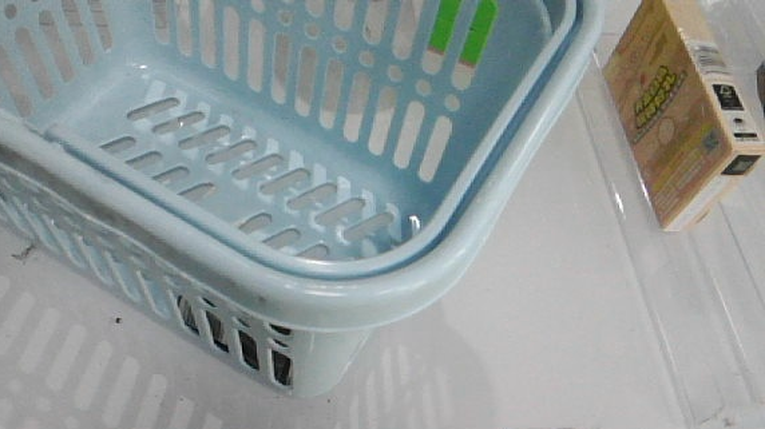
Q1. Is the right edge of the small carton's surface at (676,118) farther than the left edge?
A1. no

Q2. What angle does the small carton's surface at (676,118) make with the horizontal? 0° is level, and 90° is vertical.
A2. 90°

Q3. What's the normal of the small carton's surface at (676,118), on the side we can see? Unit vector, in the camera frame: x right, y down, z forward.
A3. (-0.98, -0.01, -0.20)

